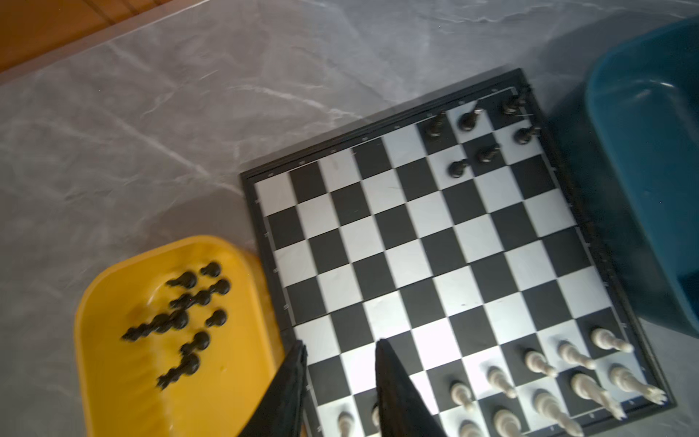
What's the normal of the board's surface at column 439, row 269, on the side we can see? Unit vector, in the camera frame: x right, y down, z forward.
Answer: x=-0.05, y=-0.12, z=-0.99
